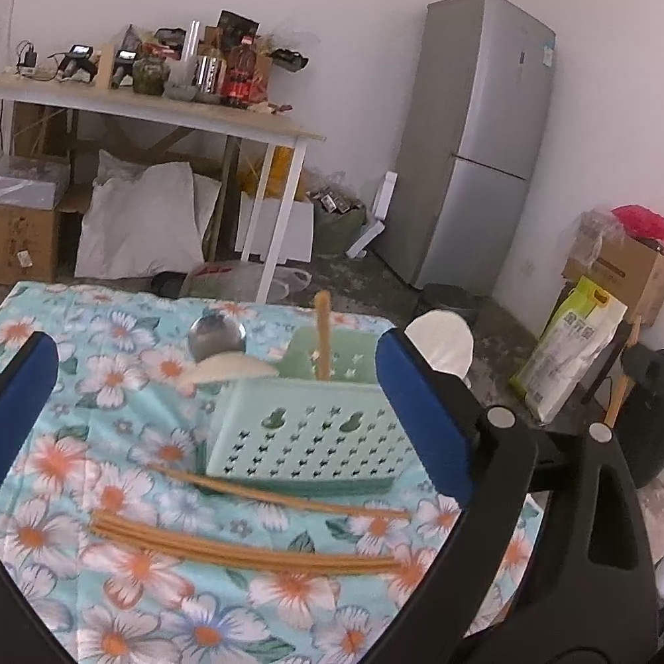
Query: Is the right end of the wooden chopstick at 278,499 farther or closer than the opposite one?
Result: farther
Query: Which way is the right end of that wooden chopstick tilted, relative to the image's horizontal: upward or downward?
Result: down
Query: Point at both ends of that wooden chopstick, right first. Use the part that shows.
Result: 411,515 and 148,465
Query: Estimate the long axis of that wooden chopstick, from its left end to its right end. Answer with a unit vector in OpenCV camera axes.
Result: (0.91, 0.27, 0.30)
